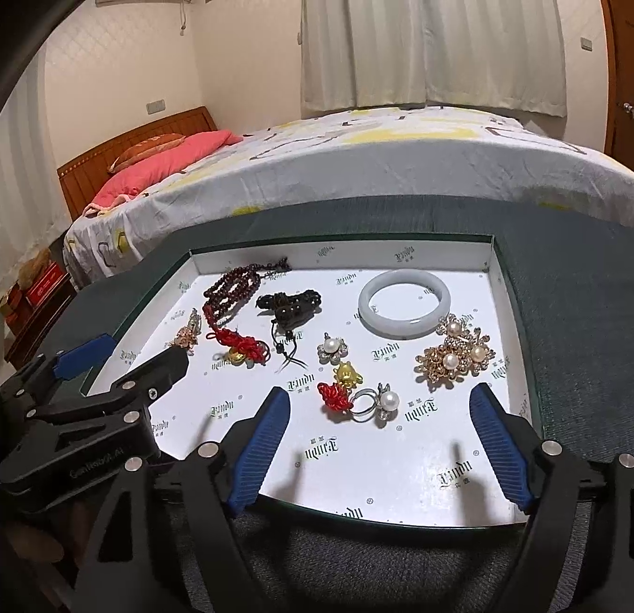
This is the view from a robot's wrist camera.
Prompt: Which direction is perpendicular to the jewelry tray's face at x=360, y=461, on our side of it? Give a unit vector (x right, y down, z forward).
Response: (-0.25, -0.74, -0.63)

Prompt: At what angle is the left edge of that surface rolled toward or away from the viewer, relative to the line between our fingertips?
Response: Away by 6°.

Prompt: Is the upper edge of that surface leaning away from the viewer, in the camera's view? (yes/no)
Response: Yes.

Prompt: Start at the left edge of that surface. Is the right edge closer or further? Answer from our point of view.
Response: Closer.

